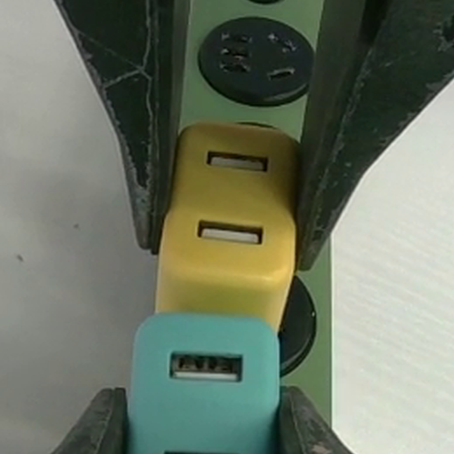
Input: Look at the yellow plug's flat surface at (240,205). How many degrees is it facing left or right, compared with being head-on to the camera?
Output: 9 degrees right.
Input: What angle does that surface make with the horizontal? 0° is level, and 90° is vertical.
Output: 4 degrees.
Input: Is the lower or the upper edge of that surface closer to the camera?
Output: The lower edge.
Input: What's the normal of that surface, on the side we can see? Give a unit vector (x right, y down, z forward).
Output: (0.12, -0.52, -0.85)
